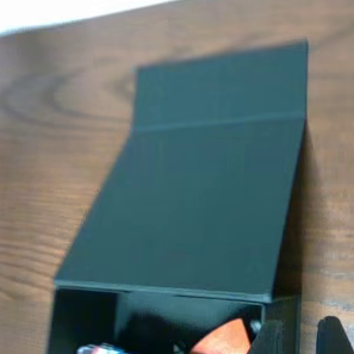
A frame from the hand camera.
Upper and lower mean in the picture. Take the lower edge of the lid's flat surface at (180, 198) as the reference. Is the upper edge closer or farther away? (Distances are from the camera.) farther away
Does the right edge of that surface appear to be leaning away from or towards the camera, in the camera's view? towards the camera
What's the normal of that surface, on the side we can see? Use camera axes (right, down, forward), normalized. (-0.45, -0.63, -0.63)
